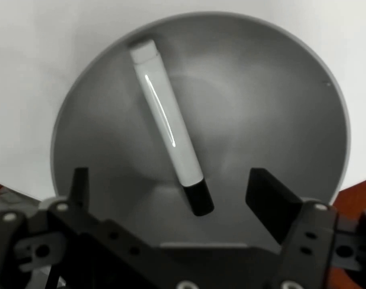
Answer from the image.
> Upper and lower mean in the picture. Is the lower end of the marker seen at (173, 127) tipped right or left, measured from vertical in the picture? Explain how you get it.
Ends: lower (205, 214); upper (141, 41)
Result: Right.
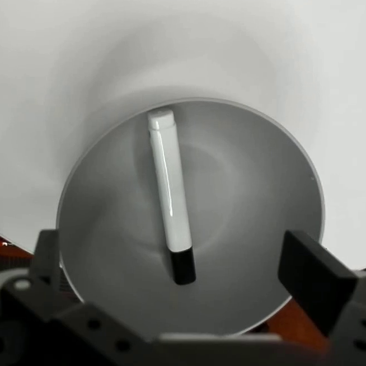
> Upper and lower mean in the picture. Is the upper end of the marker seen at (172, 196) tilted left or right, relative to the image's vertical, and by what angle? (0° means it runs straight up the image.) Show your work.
Ends: upper (159, 109); lower (186, 284)
Result: Left by 9°.
